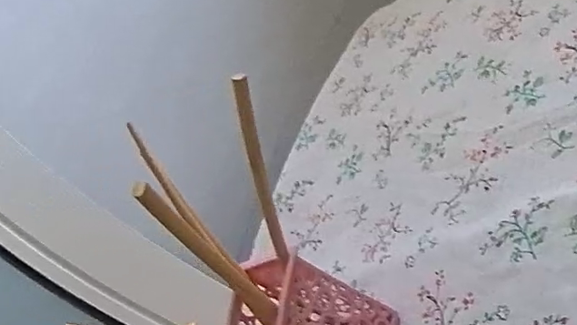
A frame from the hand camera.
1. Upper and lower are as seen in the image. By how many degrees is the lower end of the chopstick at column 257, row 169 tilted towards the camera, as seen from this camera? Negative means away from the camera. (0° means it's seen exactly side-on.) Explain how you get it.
Ends: lower column 284, row 261; upper column 238, row 74
Axis, upper to lower (right, down, forward): x=0.21, y=0.84, z=0.50
Result: -30
